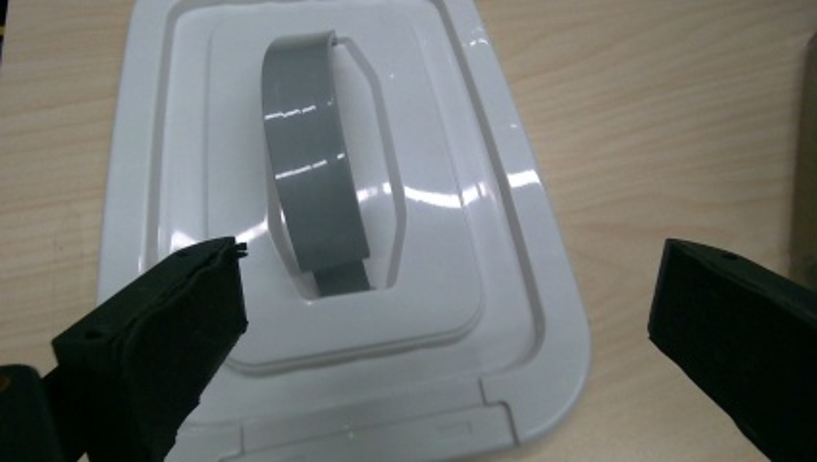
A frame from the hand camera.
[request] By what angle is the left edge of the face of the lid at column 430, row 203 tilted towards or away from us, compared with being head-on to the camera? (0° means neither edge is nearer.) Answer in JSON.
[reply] {"direction": "towards", "degrees": 8}
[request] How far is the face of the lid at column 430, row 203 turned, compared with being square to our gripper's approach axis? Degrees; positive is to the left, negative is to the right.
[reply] -6
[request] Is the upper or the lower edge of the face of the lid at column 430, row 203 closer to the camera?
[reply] lower
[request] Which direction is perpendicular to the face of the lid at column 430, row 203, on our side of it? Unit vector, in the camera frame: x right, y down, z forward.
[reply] (0.07, -0.42, -0.90)
